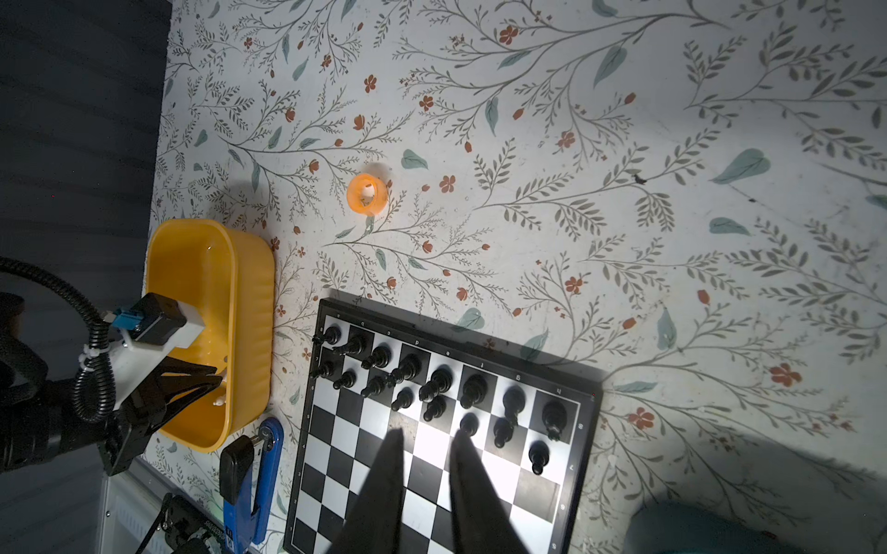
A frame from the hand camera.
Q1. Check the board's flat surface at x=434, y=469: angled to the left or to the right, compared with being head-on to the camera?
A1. Left.

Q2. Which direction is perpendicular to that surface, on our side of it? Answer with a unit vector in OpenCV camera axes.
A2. (-0.35, 0.01, -0.94)

